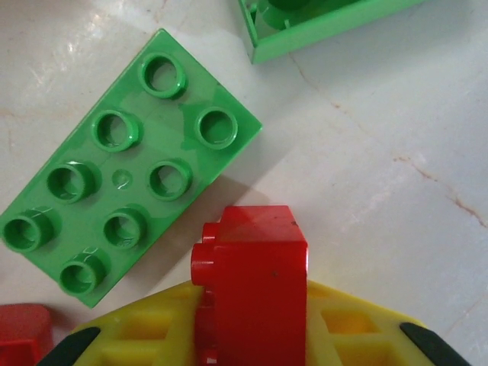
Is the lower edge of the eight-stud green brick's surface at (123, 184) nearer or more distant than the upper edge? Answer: more distant
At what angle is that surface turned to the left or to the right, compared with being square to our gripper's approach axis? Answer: right by 2°
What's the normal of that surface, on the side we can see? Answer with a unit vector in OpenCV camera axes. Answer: (0.03, 0.17, -0.98)
